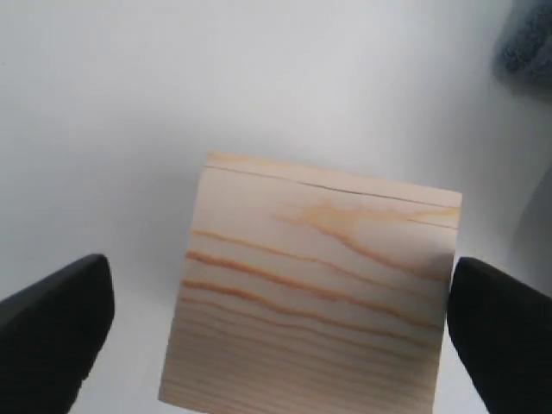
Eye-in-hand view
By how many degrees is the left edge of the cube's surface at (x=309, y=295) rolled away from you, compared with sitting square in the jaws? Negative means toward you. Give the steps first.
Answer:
Normal (right, down, forward): x=-0.13, y=-0.03, z=-0.99
Line between the fingertips: x=1.00, y=0.02, z=0.02
Result: 8
